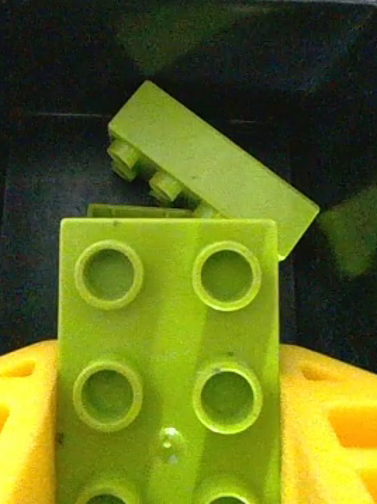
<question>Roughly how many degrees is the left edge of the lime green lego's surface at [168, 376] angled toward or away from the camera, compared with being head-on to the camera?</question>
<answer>1 degree toward</answer>
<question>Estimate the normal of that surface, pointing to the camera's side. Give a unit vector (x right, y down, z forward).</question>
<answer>(0.06, 0.04, -1.00)</answer>
